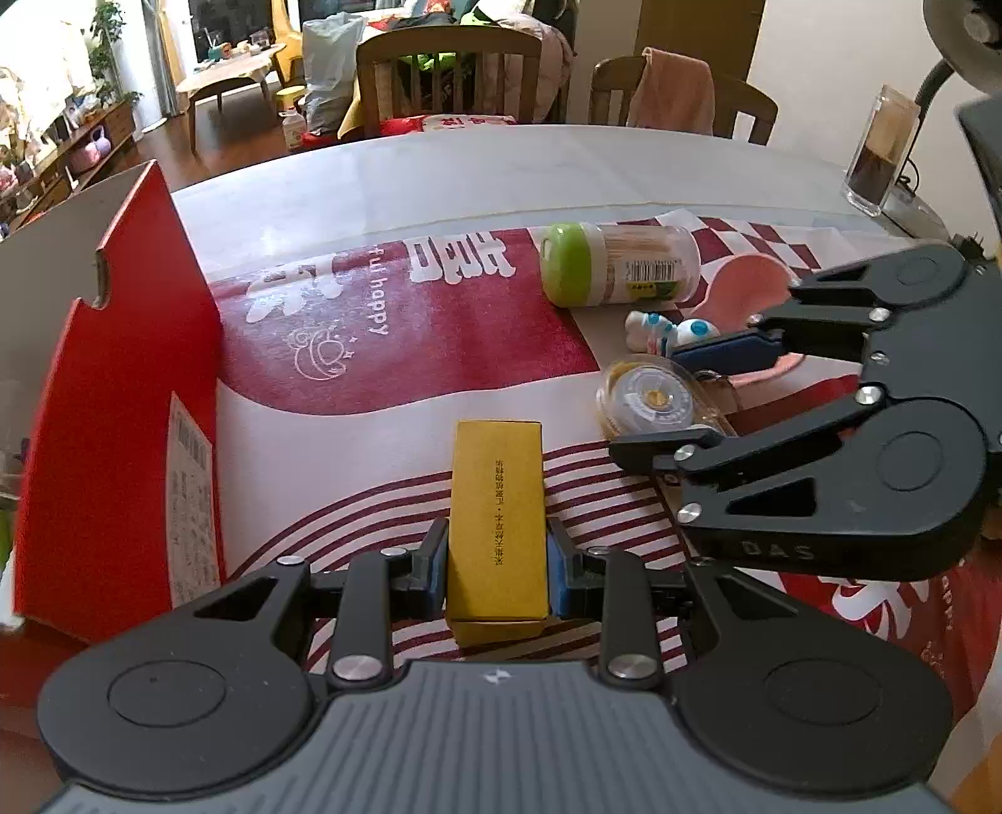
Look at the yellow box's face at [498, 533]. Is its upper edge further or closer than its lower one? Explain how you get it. Normal (right, down, forward): x=0.03, y=-0.59, z=-0.81
Result: Further.
